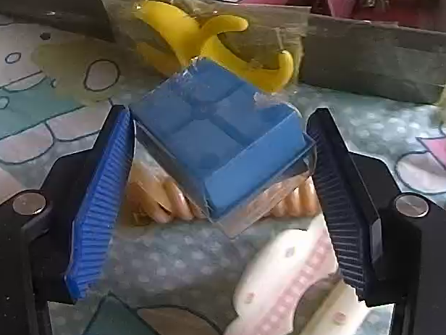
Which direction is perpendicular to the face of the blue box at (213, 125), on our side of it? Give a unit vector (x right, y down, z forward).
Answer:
[-0.26, -0.60, -0.76]
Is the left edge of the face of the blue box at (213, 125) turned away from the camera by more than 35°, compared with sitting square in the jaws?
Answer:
No.
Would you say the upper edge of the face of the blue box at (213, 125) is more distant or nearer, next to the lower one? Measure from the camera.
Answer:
More distant.
